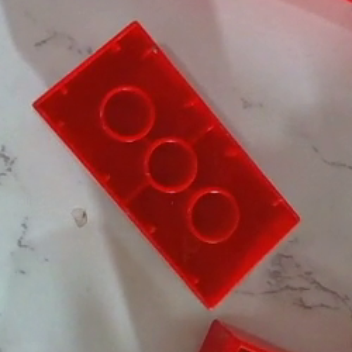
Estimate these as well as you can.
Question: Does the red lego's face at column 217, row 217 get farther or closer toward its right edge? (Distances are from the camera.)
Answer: Farther.

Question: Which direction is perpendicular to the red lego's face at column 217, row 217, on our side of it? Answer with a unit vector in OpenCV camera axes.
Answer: [0.21, 0.02, -0.98]

